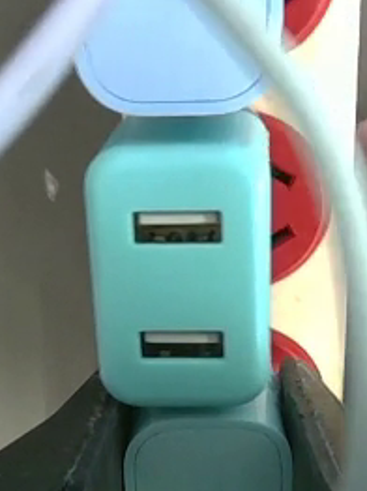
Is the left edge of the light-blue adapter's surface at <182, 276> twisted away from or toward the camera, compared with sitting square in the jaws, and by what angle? 1° toward.
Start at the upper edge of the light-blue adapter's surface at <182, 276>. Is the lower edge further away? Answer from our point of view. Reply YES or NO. YES
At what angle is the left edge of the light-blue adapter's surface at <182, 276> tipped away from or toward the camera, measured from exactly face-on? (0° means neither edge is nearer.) 1° away.
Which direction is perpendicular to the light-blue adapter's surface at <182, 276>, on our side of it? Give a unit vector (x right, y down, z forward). (-0.02, 0.23, -0.97)
